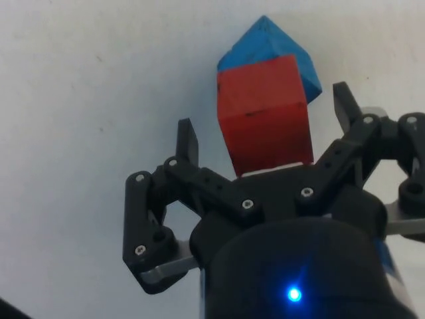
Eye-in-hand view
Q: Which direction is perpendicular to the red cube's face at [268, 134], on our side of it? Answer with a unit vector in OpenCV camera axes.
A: (-0.03, 0.67, -0.75)
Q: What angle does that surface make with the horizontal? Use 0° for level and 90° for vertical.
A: 2°.
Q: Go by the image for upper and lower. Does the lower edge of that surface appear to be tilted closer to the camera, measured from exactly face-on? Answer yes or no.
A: No.
